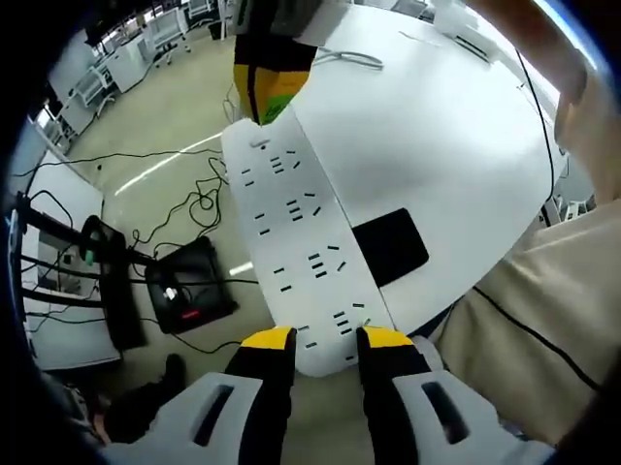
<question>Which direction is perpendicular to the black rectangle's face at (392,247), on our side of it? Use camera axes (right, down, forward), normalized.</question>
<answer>x=0.03, y=-0.29, z=-0.96</answer>
